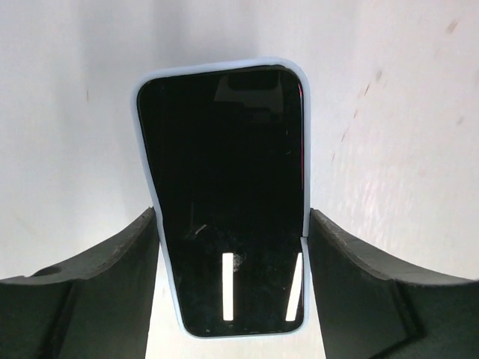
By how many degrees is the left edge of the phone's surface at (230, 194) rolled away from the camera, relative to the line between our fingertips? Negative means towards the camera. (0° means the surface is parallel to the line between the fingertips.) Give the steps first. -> Normal (right, down, forward): x=-0.01, y=0.28, z=-0.96
Line between the fingertips: x=1.00, y=-0.01, z=-0.01
Result: 0
